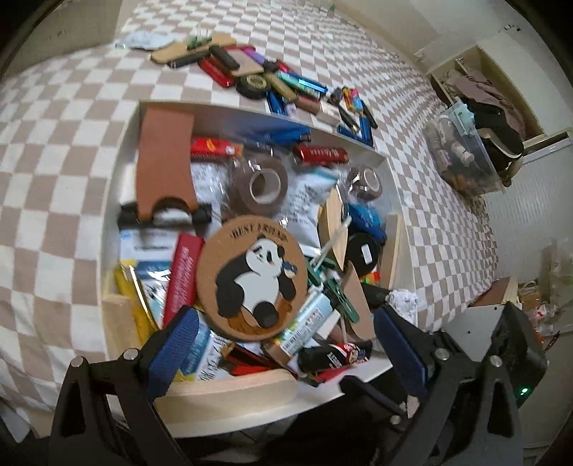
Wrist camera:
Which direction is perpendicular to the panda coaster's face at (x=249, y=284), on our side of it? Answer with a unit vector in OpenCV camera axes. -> [0.58, -0.15, -0.80]
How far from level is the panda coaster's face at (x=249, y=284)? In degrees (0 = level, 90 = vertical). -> 8 degrees
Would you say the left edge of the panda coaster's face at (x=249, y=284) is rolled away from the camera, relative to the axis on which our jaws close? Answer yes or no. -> no
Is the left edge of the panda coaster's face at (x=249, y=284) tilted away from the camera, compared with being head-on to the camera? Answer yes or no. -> no
